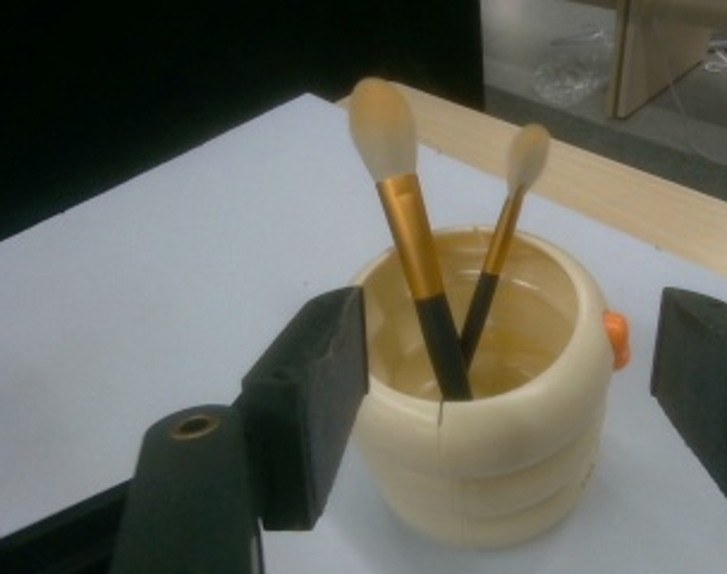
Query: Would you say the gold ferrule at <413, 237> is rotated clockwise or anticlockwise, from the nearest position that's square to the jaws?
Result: anticlockwise
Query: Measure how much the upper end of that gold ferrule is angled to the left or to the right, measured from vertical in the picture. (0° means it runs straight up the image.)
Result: left by 16 degrees
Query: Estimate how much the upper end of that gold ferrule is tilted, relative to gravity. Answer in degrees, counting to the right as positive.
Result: -6
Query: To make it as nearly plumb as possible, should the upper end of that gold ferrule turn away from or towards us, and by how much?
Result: turn it towards us by 39 degrees
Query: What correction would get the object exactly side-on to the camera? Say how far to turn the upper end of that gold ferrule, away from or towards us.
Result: 0 degrees
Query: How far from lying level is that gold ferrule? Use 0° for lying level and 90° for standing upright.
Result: 51 degrees
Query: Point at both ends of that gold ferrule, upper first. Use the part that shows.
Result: <395, 176> and <430, 296>
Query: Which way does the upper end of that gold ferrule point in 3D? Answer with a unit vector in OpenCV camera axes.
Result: [-0.29, -0.96, -0.07]
